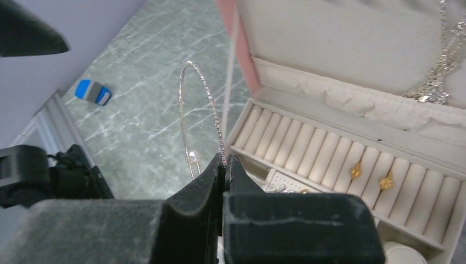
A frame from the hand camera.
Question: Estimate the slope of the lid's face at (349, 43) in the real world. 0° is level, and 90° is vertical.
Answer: 79 degrees

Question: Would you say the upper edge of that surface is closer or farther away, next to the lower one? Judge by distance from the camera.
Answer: closer

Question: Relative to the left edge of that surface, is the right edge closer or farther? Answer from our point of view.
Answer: closer

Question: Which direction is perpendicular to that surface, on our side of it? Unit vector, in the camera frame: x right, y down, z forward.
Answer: (-0.51, 0.81, -0.28)

